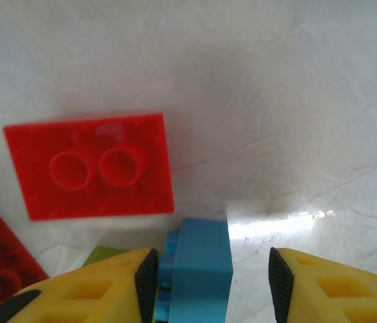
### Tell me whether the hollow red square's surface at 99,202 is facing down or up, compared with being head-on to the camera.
Down.

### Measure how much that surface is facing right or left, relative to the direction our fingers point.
2 deg right.

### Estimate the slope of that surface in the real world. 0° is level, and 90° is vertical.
3 deg.

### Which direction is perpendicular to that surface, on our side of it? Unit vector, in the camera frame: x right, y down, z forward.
[-0.05, 0.32, -0.95]

